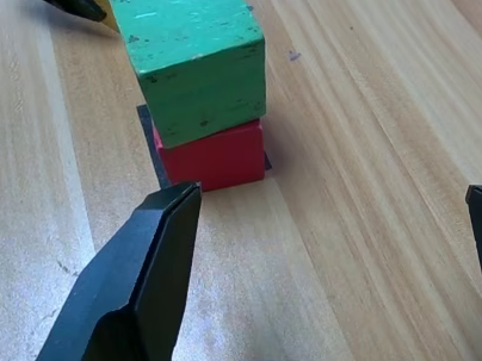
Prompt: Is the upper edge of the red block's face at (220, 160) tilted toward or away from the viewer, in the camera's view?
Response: Toward.

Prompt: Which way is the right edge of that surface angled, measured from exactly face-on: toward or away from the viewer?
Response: Away.

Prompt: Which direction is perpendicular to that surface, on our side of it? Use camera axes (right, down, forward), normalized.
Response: (0.22, 0.83, -0.51)

